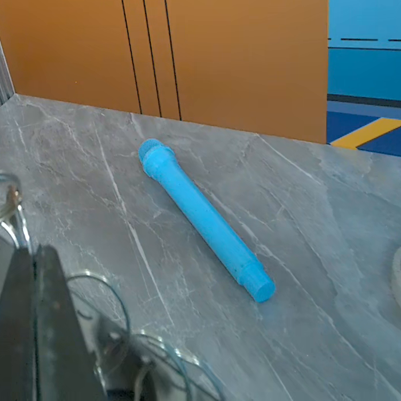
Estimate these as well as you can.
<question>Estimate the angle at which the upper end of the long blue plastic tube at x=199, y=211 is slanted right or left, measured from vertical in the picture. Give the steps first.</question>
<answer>Ends: upper x=144, y=142; lower x=269, y=298
Result: 39° left</answer>
